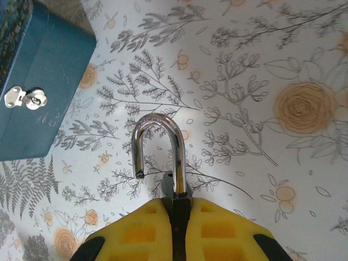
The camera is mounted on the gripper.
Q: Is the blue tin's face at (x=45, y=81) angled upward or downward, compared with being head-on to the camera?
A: down
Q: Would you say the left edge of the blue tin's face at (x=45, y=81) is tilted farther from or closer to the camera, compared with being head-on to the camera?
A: closer
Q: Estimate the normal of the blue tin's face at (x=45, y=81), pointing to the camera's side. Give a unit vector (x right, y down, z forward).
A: [0.78, 0.54, -0.30]
